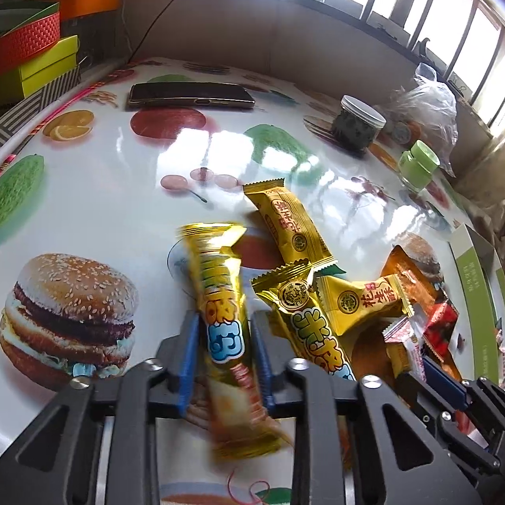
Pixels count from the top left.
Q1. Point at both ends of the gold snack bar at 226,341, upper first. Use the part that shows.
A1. 208,221 and 245,458

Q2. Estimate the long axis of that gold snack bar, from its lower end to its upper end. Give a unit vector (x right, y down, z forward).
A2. (-0.20, -0.88, 0.44)

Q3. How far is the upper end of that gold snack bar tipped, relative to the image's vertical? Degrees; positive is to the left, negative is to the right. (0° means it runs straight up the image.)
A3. 9

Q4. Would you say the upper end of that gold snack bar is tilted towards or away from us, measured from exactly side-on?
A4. Away

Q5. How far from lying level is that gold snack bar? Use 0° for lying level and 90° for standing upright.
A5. 3°

